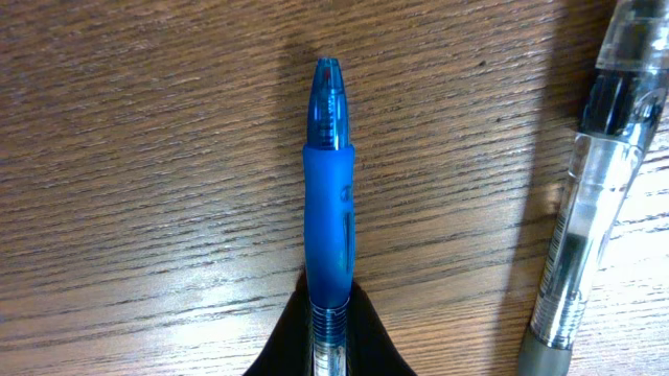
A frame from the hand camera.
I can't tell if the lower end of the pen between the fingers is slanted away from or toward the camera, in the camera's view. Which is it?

away

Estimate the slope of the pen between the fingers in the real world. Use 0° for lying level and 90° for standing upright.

5 degrees

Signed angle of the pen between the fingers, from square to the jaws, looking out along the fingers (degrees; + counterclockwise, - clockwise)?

1

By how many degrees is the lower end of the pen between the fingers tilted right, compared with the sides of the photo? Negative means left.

1

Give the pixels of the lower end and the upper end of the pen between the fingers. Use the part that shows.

(331, 375) and (328, 58)

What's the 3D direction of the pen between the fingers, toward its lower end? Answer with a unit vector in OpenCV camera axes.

x=0.00, y=0.95, z=0.31

